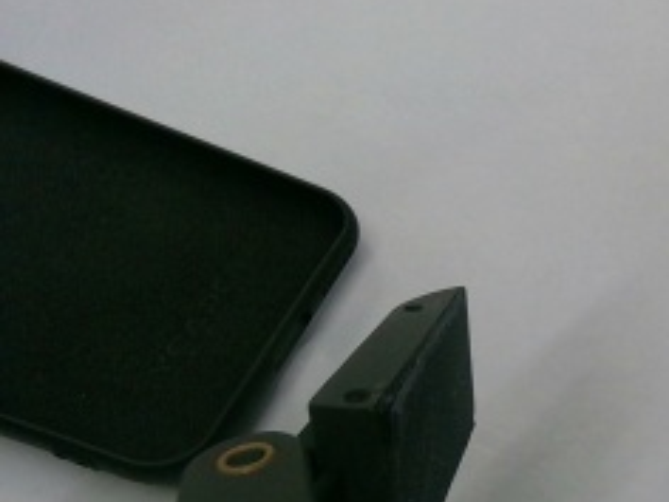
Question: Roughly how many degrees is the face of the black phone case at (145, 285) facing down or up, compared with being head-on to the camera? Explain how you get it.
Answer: Normal (right, down, forward): x=-0.14, y=-0.55, z=-0.82
Result: Up by 33 degrees.

